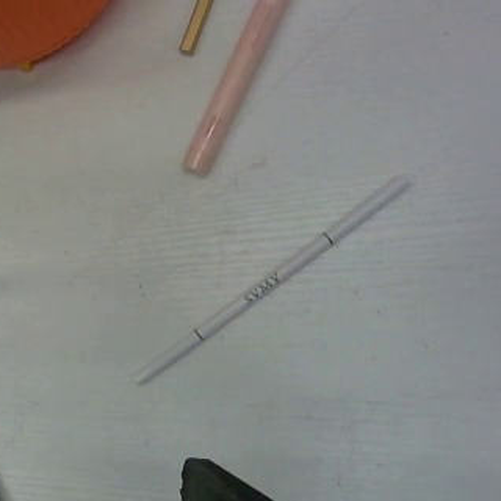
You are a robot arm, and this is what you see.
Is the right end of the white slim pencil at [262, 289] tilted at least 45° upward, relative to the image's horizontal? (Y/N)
N
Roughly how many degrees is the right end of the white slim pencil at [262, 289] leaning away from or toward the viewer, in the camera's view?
away from the viewer by 1°
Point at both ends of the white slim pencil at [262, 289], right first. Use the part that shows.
[409, 179] and [137, 382]
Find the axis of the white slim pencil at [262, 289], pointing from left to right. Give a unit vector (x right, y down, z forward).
[0.79, -0.62, 0.03]
